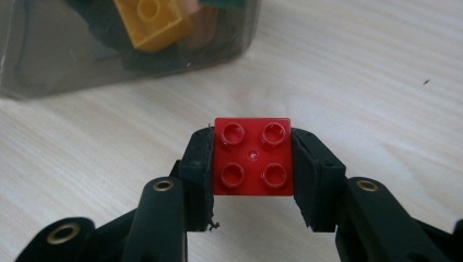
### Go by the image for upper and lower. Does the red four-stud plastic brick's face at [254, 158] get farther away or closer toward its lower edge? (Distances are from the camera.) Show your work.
Normal (right, down, forward): [-0.06, -0.28, -0.96]
Result: Closer.

